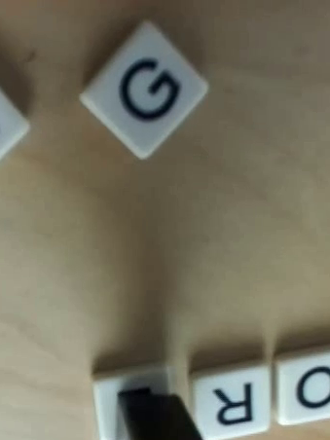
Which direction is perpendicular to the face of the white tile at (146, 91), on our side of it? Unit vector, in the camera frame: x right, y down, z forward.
[0.26, 0.27, -0.93]
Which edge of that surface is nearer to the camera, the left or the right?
left
